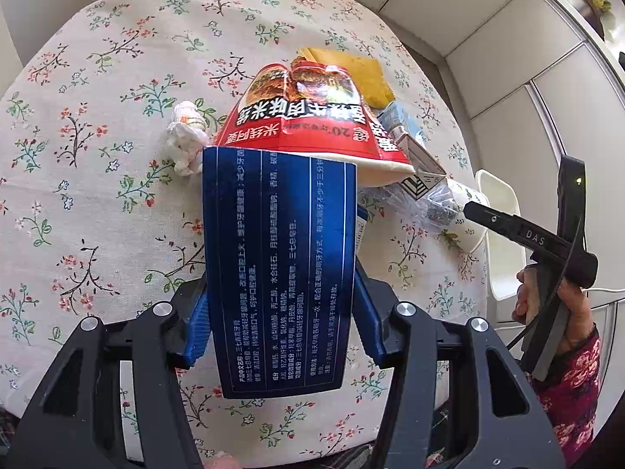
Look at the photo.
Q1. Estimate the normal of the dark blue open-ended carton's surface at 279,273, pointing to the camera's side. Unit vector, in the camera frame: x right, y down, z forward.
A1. (0.34, 0.12, -0.93)

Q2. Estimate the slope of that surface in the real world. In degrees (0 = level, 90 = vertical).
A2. 18°

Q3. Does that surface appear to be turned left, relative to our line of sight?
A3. no

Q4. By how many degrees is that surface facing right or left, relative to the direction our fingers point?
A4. right by 14°

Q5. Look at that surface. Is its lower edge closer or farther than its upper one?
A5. farther

